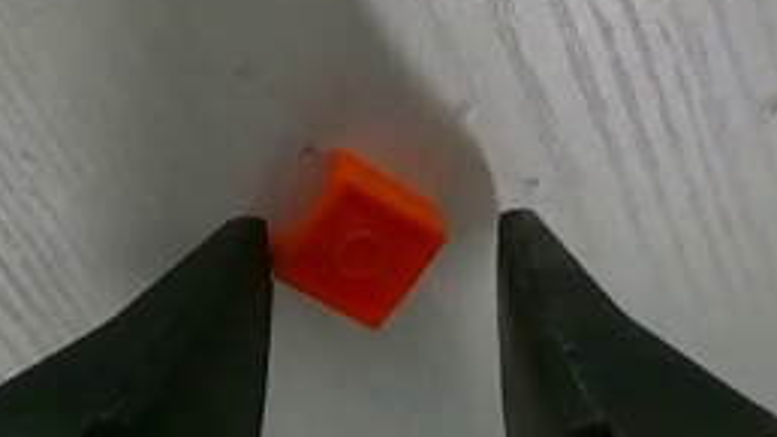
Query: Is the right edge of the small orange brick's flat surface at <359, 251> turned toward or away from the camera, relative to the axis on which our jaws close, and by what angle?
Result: away by 10°
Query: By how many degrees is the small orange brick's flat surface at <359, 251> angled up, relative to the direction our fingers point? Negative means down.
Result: 32
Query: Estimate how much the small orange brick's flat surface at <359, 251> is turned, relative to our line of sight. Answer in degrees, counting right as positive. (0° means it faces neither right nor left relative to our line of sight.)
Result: 8
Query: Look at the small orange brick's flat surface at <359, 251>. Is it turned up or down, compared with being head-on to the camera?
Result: down
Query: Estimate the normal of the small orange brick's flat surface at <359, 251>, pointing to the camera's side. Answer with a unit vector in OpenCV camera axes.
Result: (0.15, 0.40, -0.90)
